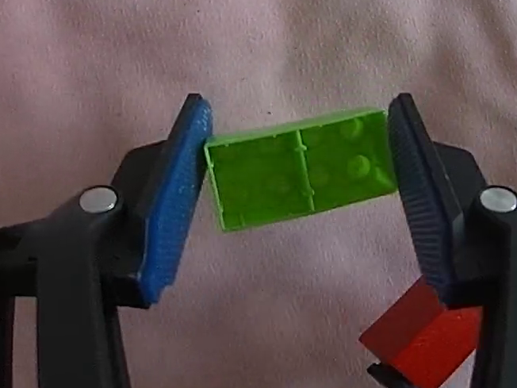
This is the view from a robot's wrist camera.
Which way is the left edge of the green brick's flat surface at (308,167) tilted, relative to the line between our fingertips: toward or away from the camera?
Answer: toward
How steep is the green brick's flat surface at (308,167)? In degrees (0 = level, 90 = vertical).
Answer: 3 deg
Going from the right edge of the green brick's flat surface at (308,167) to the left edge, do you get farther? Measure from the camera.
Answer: no
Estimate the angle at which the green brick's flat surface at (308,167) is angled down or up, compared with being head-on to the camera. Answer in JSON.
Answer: {"direction": "down", "degrees": 8}
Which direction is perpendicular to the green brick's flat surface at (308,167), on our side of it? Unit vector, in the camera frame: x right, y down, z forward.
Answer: (0.09, 0.19, -0.98)
